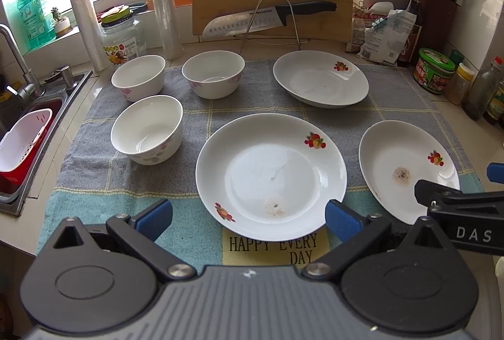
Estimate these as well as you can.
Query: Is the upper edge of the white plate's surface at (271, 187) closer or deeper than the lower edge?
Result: Deeper
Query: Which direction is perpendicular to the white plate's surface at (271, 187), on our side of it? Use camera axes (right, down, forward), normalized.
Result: x=0.01, y=-0.55, z=-0.84
